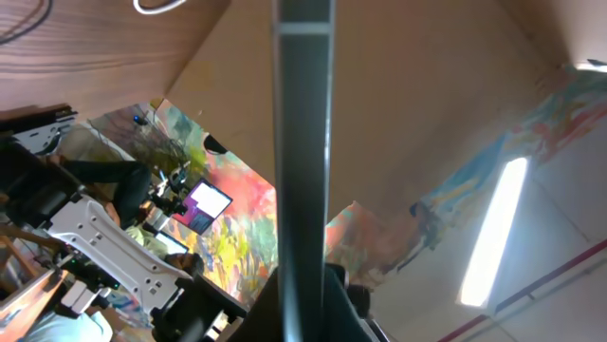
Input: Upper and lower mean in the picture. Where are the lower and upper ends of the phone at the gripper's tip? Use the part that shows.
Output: x=299, y=341 and x=307, y=0
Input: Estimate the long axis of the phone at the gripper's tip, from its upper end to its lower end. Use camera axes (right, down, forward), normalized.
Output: (-0.02, 0.94, 0.33)
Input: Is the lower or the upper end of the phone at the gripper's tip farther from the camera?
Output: The lower end
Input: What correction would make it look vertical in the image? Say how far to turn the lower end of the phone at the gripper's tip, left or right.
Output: Turn it right by 1°
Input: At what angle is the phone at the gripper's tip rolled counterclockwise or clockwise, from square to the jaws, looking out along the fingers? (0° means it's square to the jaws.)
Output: Clockwise by 1°
